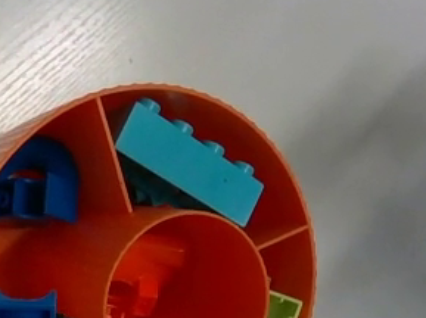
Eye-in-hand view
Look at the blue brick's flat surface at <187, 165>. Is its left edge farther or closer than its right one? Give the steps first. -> Normal (right, down, forward): [0.55, -0.03, -0.83]
Result: closer
